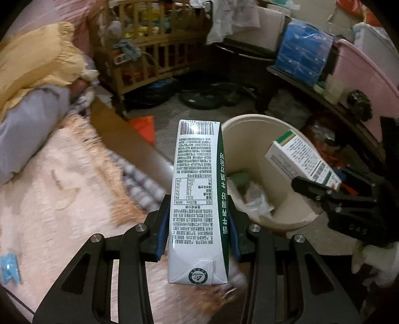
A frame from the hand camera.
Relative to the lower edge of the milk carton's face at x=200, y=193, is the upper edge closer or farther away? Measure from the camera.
farther away
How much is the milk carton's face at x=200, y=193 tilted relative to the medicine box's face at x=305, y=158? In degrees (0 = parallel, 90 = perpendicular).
8 degrees
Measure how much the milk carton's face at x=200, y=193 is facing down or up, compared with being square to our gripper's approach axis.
41 degrees up
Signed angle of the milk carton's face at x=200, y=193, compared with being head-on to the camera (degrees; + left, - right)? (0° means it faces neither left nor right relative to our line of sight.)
1
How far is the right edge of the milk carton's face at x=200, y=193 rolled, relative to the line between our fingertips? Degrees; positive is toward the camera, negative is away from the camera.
3
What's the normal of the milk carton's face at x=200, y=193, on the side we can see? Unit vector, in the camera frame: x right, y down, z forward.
[-0.02, -0.44, -0.90]
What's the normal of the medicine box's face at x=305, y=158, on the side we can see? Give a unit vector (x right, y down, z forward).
[0.01, -0.55, -0.83]
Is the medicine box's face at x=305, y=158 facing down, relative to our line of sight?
nope
